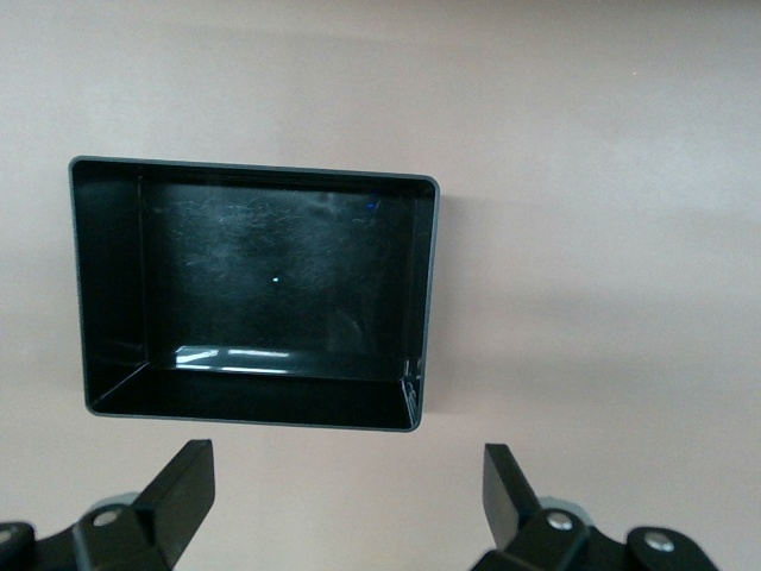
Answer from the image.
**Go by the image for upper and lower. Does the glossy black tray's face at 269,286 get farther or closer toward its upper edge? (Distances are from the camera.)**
closer

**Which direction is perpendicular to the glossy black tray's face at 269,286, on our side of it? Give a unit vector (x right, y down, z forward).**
[0.01, 0.19, -0.98]

